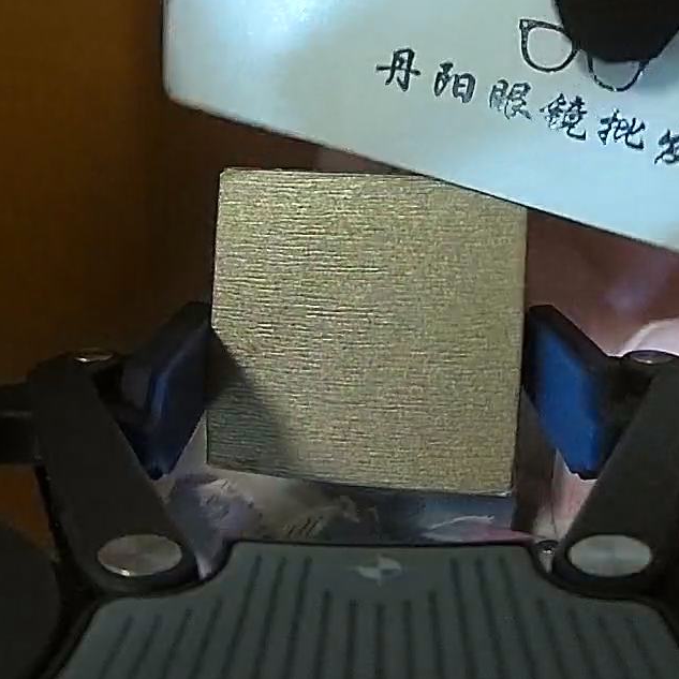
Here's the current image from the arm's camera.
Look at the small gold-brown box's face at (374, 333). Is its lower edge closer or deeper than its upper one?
Closer
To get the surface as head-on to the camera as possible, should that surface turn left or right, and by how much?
Turn it right by 7°
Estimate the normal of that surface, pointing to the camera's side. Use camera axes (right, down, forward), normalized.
(-0.16, -0.18, -0.97)
